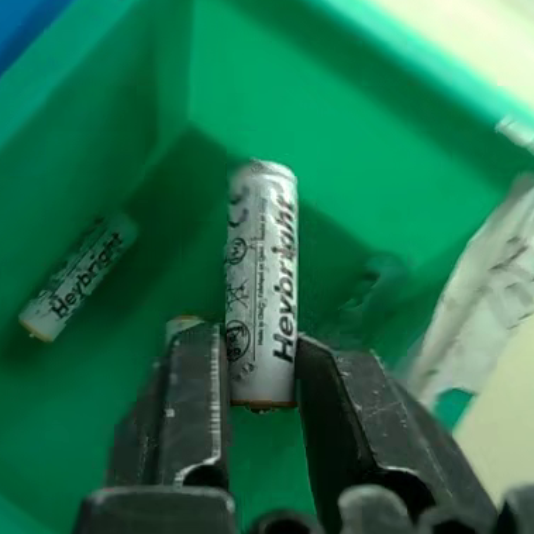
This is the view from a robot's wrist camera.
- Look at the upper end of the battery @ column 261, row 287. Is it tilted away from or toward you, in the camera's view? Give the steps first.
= Ends: upper column 263, row 161; lower column 259, row 409
Axis, lower to upper (right, down, forward): [0.01, -0.89, 0.45]
Result: away
